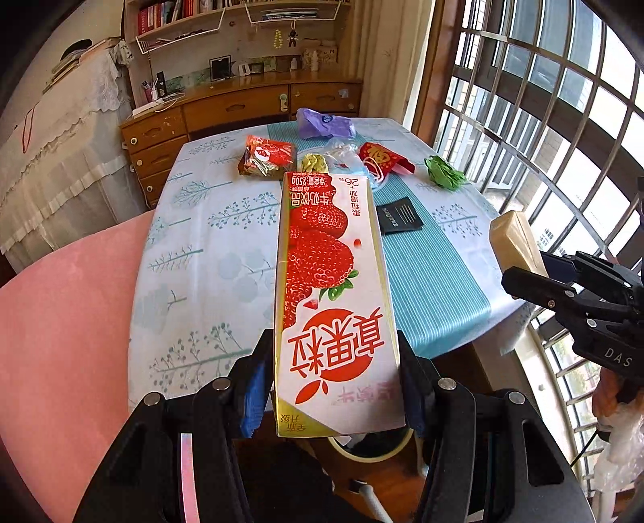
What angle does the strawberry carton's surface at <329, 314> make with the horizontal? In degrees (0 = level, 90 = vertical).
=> 11 degrees
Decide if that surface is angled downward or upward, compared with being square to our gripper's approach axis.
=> Up
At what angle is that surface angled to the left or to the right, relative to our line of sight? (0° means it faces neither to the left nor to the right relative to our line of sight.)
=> Right by 8 degrees
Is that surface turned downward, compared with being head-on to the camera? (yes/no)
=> No
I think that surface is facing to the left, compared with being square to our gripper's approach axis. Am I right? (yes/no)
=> No
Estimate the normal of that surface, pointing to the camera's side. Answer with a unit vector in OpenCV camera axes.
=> x=0.10, y=-0.49, z=-0.87
